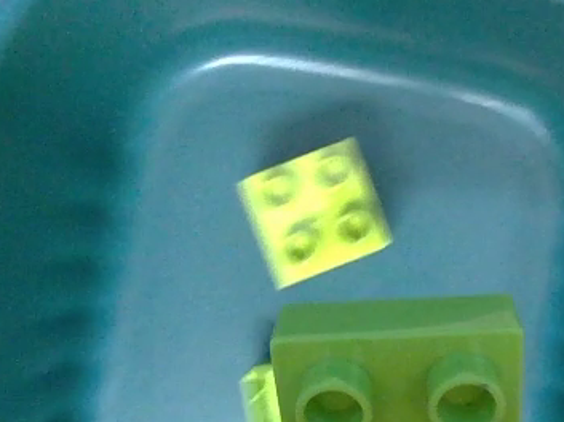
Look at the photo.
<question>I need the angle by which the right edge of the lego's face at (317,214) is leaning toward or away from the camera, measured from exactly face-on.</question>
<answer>Toward by 4 degrees</answer>
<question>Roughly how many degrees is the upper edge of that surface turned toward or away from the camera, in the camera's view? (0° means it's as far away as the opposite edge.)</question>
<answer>Toward by 5 degrees</answer>
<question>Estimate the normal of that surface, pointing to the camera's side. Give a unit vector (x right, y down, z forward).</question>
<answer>[-0.13, 0.08, -0.99]</answer>
